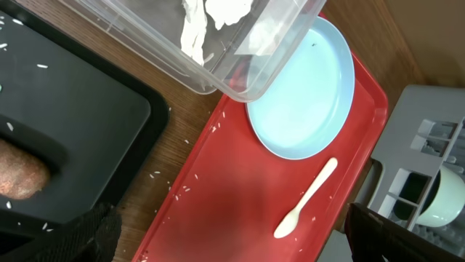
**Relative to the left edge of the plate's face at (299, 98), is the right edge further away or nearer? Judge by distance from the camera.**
further away

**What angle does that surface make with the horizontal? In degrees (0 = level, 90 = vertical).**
1°

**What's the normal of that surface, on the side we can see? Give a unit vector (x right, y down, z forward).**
x=0.43, y=0.20, z=-0.88

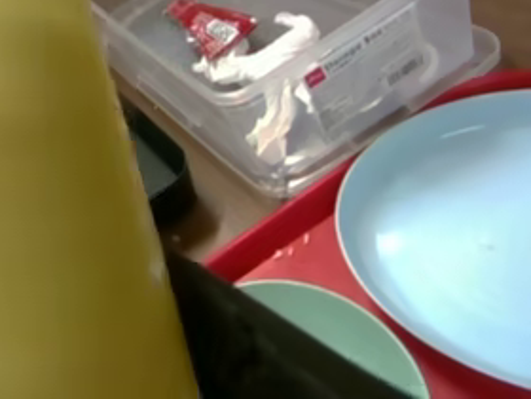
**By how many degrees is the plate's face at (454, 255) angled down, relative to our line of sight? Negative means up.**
-32

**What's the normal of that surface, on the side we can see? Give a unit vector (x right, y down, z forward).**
x=-0.25, y=-0.58, z=-0.78

